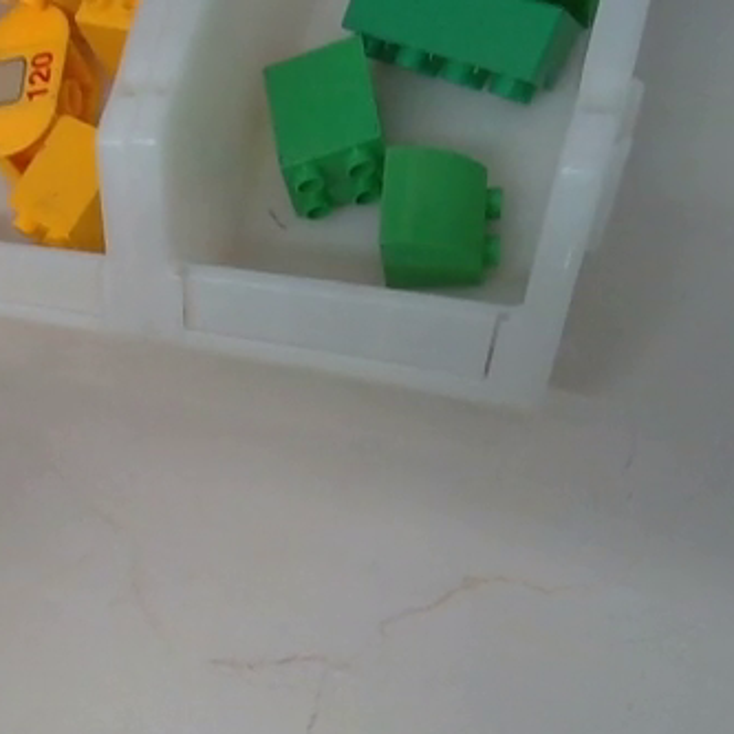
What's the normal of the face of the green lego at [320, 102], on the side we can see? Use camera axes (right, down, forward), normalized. x=-0.15, y=-0.32, z=-0.94
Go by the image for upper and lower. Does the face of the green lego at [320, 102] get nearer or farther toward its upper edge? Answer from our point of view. Farther.
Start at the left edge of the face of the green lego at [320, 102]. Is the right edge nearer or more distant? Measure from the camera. Nearer.
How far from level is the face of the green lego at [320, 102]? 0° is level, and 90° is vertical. 3°.
